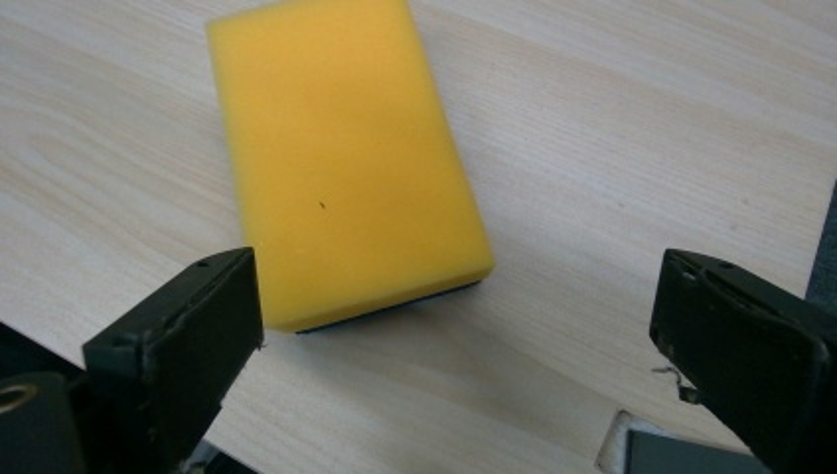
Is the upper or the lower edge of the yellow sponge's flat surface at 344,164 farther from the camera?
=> Upper
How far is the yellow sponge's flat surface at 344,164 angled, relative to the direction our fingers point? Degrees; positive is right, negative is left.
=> -4
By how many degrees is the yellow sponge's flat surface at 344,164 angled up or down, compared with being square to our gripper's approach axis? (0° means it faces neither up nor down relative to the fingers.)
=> 32° up
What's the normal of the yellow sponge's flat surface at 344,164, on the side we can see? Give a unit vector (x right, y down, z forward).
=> x=-0.05, y=-0.24, z=-0.97
